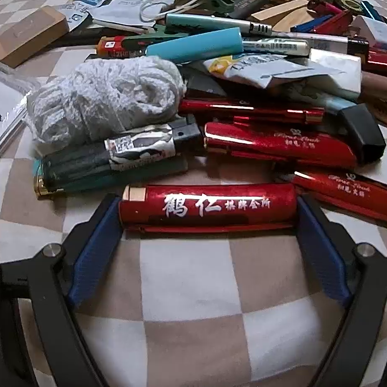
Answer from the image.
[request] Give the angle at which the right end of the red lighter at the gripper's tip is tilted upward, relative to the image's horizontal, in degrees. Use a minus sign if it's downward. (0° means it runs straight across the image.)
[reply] 1
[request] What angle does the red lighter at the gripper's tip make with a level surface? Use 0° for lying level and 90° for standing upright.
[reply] 3 degrees
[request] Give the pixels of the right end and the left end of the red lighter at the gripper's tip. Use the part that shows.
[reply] x=296, y=204 and x=119, y=208
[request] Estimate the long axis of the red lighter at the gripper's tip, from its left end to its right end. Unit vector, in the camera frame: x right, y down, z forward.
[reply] (1.00, -0.02, -0.03)
